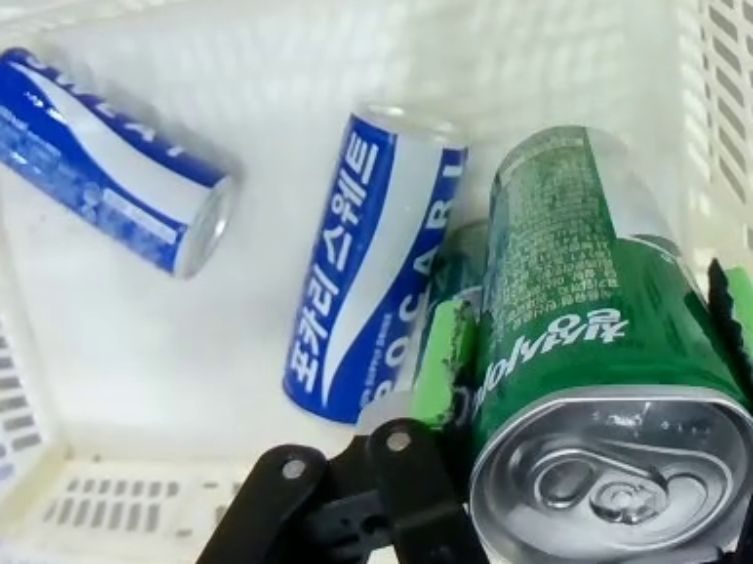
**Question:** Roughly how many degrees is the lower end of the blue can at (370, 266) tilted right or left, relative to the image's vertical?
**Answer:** 15 deg left.

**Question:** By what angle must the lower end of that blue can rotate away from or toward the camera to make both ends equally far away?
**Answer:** Turn it 21 deg toward the camera.

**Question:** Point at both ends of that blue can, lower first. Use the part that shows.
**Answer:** (331, 420) and (414, 113)

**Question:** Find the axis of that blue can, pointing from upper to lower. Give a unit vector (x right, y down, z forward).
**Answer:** (-0.25, 0.90, 0.36)

